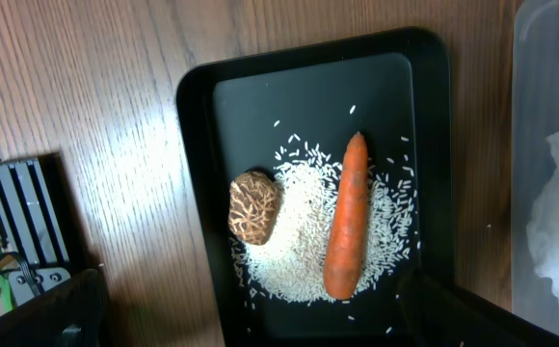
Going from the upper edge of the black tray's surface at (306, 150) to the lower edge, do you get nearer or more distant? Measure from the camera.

more distant

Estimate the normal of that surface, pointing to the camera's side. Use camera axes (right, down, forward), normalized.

x=-0.05, y=0.23, z=-0.97

